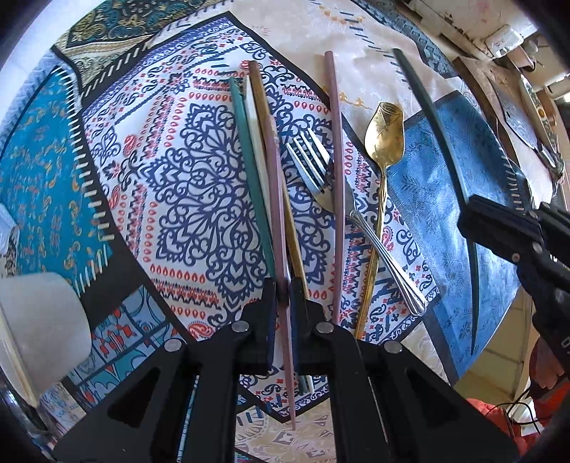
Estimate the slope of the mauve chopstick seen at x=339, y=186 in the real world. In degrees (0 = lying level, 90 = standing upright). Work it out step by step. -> Ends: upper x=327, y=50; lower x=335, y=324
Axis, lower to upper (right, down, forward): (0.00, -1.00, -0.03)
Up: (0.12, -0.01, -0.99)
Result: 3 degrees
